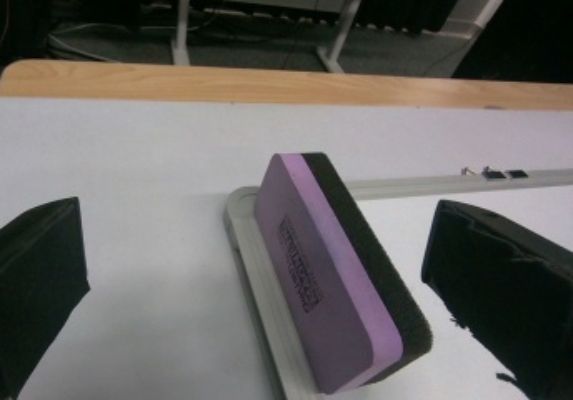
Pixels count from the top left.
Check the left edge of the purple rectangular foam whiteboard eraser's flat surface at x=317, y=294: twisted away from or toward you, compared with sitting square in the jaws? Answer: Away from me.
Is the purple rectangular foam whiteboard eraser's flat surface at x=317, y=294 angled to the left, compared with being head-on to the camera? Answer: Yes.
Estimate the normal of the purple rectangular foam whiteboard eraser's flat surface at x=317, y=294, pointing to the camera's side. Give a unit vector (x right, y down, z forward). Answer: [-0.87, 0.03, -0.49]
